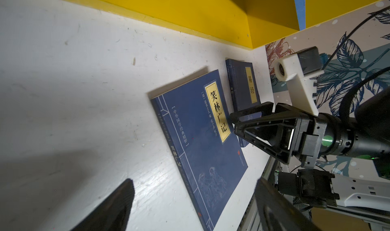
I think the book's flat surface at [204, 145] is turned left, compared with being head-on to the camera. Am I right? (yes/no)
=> No
